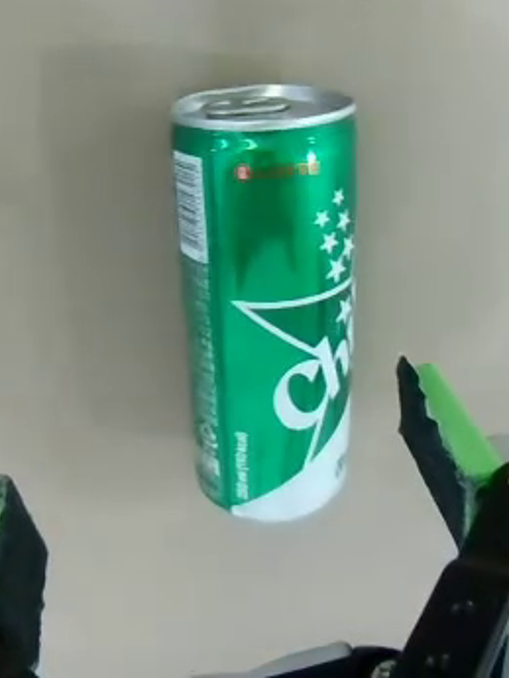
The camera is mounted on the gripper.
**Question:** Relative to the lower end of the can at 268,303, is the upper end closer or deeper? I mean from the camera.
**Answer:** Closer

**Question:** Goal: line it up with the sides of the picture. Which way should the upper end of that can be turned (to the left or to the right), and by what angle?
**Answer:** Turn it 3° to the right

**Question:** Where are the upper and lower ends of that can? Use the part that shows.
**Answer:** 254,85 and 275,521

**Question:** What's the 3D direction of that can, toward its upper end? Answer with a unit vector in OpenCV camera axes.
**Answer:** [-0.05, -0.87, -0.48]

